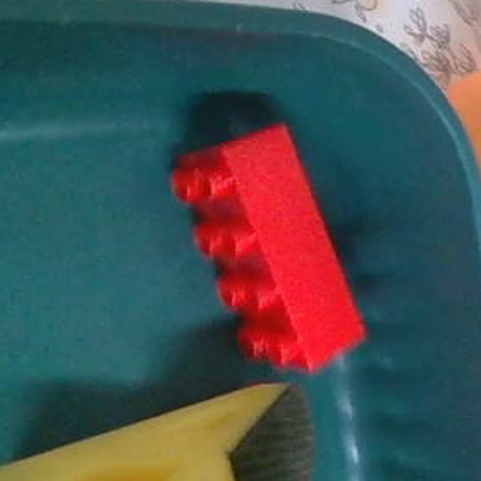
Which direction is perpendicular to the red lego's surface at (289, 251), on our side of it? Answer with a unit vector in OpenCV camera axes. x=0.35, y=0.01, z=-0.94
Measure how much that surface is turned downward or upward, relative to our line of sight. Down by 1°
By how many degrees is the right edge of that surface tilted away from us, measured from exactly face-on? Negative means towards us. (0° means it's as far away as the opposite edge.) 24
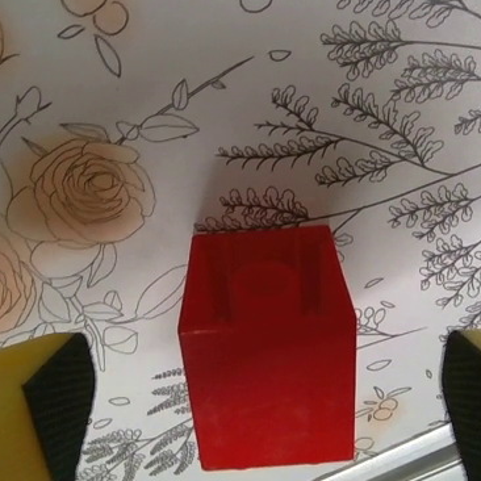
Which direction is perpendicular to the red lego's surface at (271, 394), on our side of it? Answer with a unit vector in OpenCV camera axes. x=-0.01, y=0.55, z=-0.84
